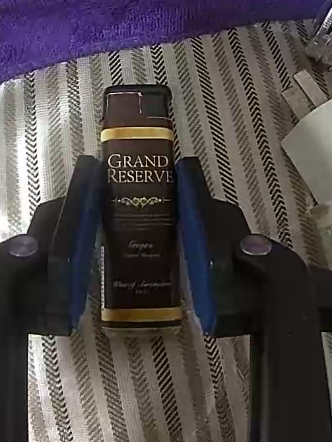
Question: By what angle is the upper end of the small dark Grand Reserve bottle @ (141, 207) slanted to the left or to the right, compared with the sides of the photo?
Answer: Right by 1 degree

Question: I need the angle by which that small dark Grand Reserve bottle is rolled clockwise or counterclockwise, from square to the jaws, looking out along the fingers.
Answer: CW by 1 degree

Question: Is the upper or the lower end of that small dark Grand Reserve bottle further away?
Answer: Upper

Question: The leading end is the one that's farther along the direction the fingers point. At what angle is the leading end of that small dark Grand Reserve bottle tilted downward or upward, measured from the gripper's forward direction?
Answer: Up by 47 degrees

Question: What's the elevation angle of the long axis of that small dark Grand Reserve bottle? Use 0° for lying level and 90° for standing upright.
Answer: 2 degrees

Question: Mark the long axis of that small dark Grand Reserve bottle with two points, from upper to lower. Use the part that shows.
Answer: (142, 84) and (140, 329)

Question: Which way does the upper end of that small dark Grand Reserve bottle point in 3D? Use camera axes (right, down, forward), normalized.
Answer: x=-0.01, y=-1.00, z=0.09

